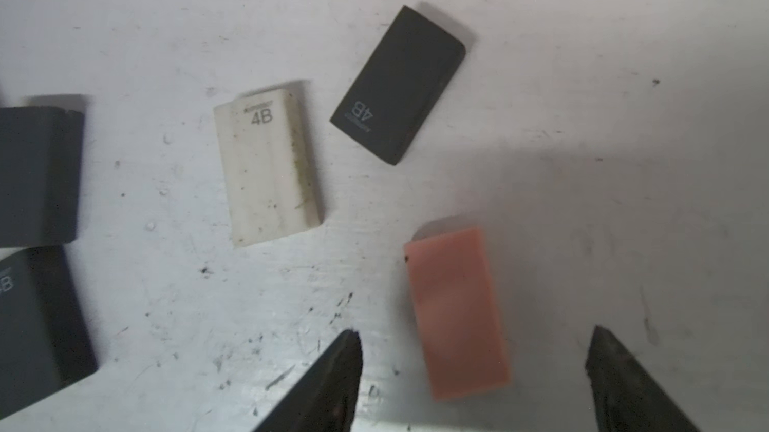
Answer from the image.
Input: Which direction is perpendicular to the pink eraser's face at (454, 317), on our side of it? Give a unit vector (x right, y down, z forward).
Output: x=-0.27, y=0.09, z=-0.96
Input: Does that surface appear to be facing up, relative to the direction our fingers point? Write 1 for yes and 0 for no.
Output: 1
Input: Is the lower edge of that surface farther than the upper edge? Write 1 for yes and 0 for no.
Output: 1
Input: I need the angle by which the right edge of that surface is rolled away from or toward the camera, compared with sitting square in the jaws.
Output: 1° toward.
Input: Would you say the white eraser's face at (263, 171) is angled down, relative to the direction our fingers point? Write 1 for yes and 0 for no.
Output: 0
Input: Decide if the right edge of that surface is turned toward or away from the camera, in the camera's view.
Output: Toward.
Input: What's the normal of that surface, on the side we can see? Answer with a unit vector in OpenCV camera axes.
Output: x=-0.27, y=0.07, z=-0.96
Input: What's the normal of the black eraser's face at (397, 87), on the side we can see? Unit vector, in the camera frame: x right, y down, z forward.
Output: x=-0.21, y=0.09, z=-0.97
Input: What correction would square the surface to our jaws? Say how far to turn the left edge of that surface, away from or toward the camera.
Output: Turn it 2° away from the camera.
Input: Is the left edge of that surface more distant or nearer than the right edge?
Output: More distant.
